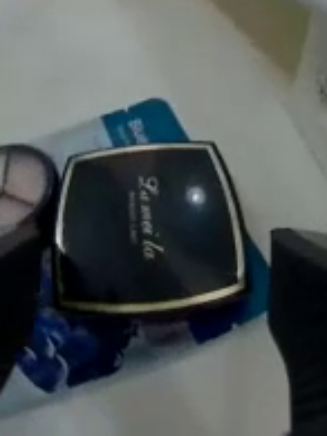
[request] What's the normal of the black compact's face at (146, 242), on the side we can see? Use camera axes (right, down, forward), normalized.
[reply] [-0.02, -0.38, -0.92]
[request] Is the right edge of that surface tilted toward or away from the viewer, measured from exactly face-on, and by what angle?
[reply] toward by 4°
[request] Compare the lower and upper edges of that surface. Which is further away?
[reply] upper
